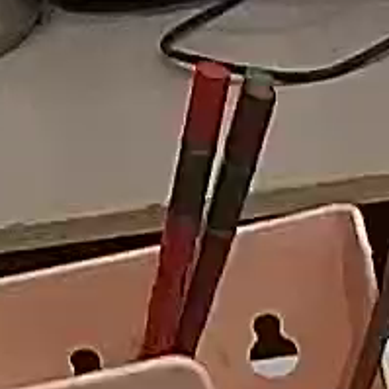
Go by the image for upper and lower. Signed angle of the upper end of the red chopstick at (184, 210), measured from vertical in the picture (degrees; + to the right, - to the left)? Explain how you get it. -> Ends: upper (215, 63); lower (151, 357)
Result: 12
